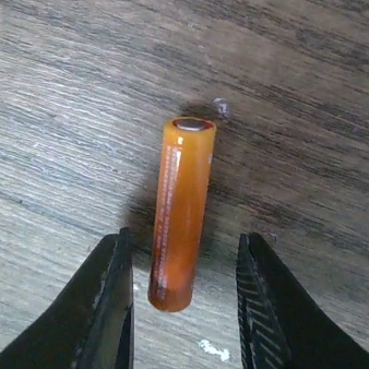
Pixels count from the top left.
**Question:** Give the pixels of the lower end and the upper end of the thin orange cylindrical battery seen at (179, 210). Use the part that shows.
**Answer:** (166, 311) and (191, 117)

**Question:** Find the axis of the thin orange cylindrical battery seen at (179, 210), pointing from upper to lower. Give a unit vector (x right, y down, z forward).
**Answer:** (-0.11, 0.88, 0.46)

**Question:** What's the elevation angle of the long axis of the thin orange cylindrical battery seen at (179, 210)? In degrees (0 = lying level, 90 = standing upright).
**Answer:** 1°.

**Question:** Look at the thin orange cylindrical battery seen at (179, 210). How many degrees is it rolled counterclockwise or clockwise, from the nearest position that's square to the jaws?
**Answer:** 7° CW.

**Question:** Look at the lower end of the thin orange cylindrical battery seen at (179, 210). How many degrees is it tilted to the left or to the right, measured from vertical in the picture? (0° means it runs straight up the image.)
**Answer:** 7° left.

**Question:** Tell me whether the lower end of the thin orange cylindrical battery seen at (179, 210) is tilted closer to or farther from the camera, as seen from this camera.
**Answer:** Farther.

